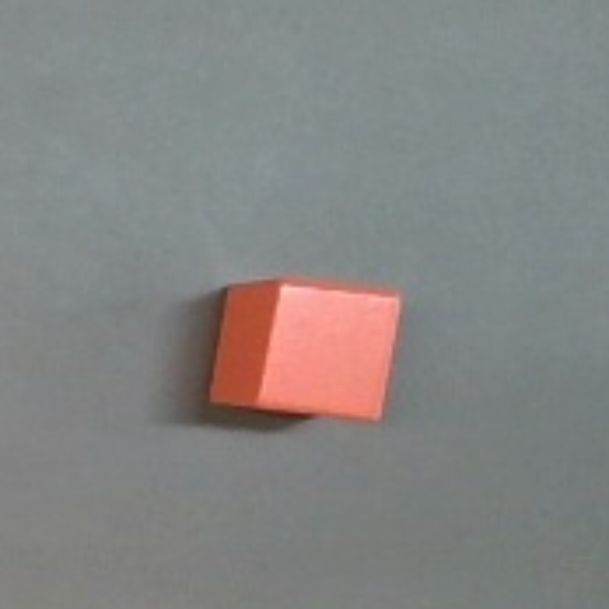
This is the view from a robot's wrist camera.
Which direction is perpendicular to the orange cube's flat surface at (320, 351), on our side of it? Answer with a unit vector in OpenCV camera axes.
x=0.43, y=-0.03, z=-0.90

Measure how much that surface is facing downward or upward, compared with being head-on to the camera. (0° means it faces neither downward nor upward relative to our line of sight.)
0°

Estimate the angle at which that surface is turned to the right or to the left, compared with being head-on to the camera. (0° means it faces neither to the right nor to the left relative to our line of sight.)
to the right by 26°

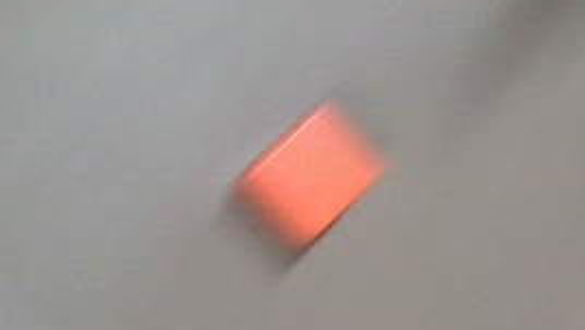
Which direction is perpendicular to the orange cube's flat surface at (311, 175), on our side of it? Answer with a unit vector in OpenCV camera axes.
x=0.23, y=-0.14, z=-0.96

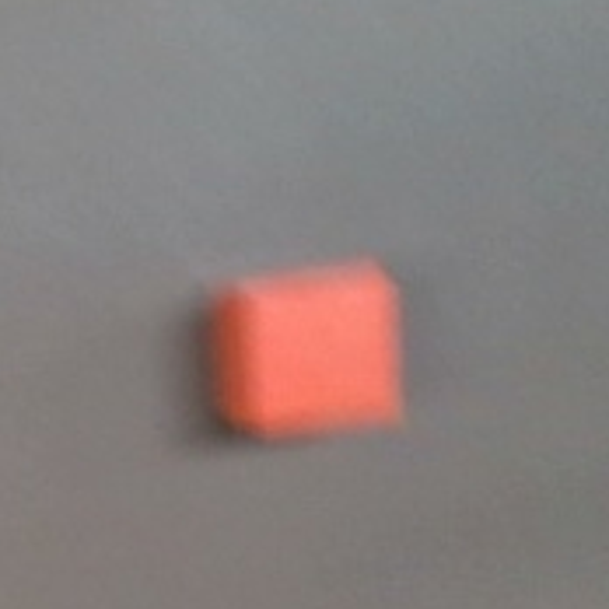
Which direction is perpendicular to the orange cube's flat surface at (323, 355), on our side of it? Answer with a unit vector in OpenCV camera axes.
x=0.29, y=-0.02, z=-0.96

